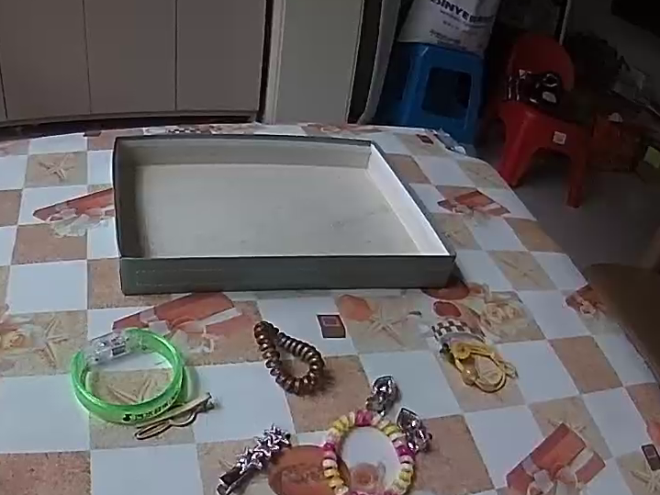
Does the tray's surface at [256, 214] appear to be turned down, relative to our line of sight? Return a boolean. false
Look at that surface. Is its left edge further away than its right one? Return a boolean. false
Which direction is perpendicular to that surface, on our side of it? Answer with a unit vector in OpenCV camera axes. (0.21, -0.80, -0.57)
